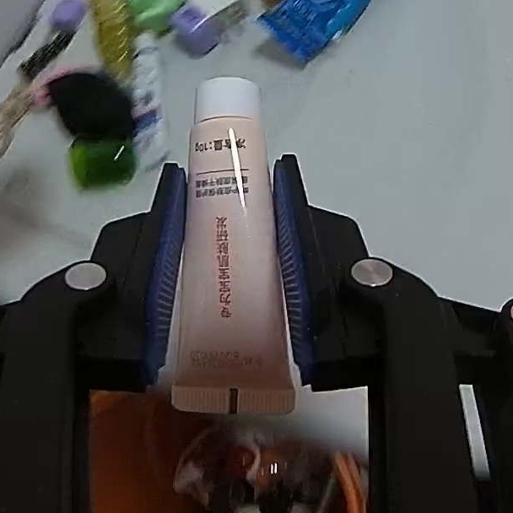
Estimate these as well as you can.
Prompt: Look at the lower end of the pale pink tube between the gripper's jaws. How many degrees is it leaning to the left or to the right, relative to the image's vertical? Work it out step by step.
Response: Ends: lower (236, 414); upper (226, 77)
Result: 2 deg right.

